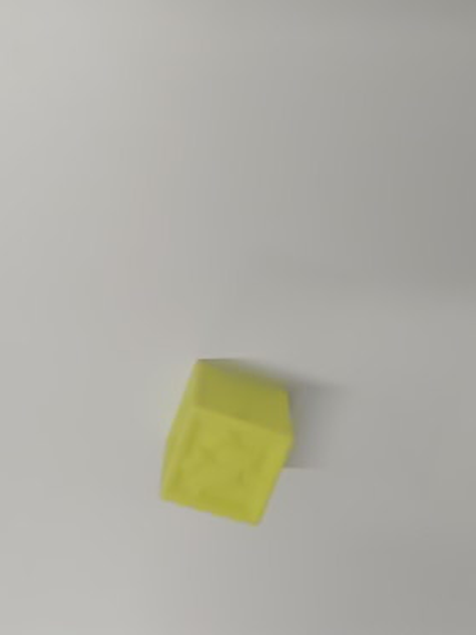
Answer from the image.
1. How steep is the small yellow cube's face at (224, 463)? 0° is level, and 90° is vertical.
4°.
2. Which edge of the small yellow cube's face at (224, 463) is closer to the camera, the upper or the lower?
Upper.
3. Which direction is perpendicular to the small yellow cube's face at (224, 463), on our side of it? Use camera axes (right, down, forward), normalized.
(0.06, 0.34, -0.94)
